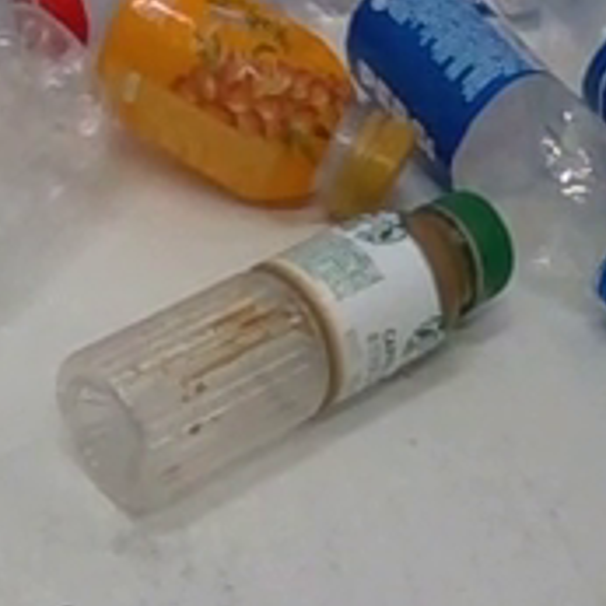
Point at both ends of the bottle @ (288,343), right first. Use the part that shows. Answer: (508,230) and (75,453)
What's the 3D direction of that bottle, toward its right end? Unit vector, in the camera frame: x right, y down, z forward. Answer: (0.78, -0.38, 0.50)
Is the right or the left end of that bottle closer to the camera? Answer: left
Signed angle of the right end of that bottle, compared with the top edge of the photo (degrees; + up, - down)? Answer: 27
